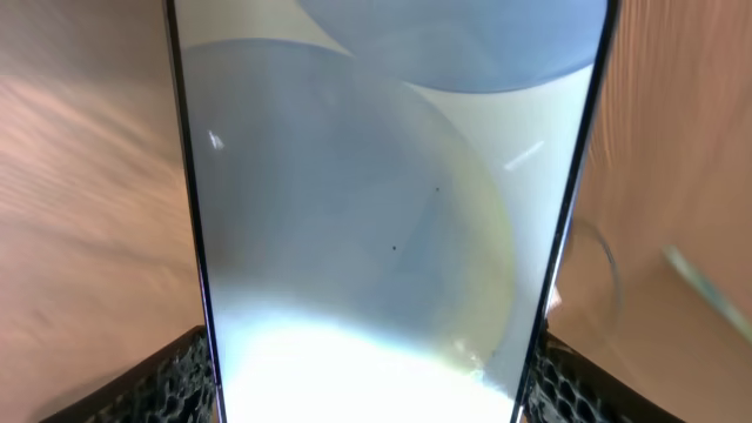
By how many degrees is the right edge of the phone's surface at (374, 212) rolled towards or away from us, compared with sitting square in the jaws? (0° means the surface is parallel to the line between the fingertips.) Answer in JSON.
{"direction": "towards", "degrees": 2}
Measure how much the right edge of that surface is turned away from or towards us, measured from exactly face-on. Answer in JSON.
{"direction": "towards", "degrees": 3}
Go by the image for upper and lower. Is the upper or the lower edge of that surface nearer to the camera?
Upper
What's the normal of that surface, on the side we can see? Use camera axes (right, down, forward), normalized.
x=-0.04, y=0.36, z=-0.93
